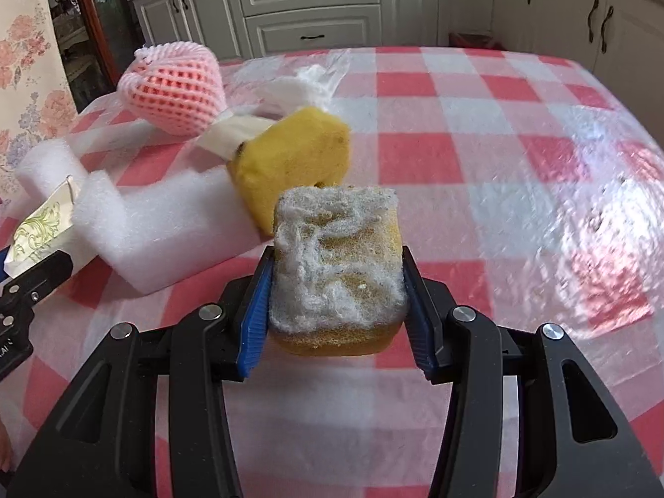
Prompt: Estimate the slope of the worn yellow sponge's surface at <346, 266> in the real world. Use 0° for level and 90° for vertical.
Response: 8°

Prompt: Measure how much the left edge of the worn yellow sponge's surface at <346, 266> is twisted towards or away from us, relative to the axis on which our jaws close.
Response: 3° away

